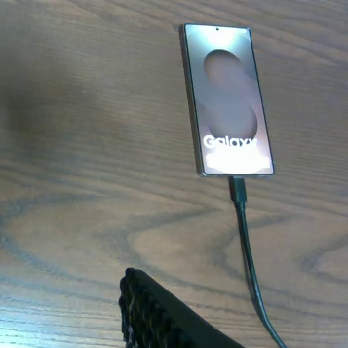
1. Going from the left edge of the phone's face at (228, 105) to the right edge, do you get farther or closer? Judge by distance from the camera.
Farther
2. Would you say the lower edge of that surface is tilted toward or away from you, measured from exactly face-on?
Toward me
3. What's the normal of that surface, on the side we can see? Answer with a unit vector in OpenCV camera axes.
[0.50, -0.21, -0.84]
